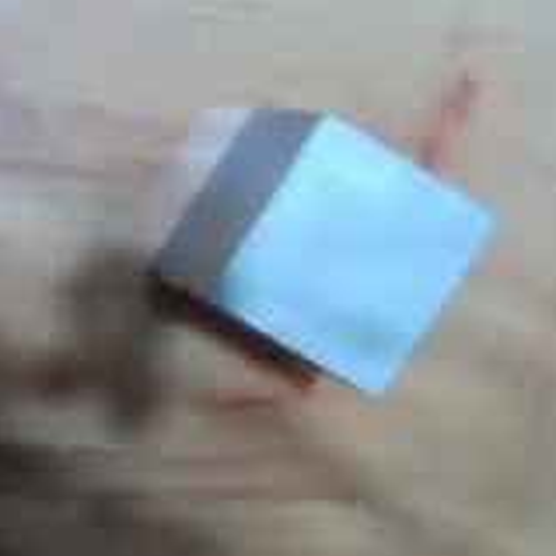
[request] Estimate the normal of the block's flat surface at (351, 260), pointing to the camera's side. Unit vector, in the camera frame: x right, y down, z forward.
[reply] (0.32, 0.14, -0.94)
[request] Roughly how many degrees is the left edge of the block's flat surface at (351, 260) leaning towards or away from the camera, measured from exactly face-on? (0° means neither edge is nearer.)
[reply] 21 degrees towards the camera.
